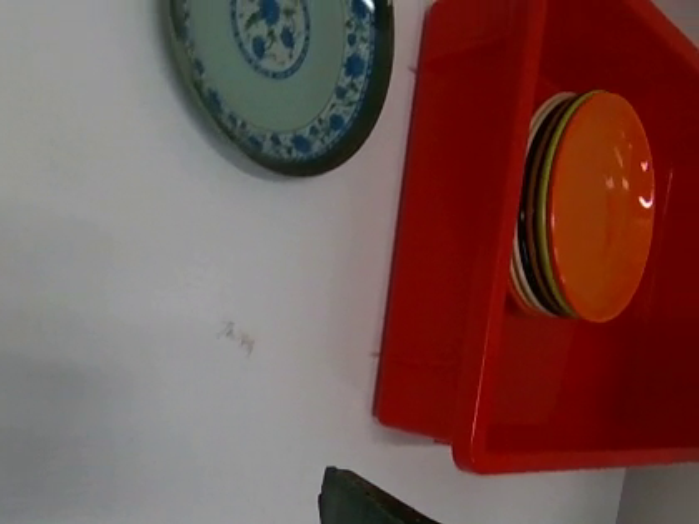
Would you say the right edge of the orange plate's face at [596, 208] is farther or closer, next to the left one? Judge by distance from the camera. farther
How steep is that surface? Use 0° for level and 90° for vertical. 3°
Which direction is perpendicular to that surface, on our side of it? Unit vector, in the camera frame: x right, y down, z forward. (0.73, -0.04, -0.68)
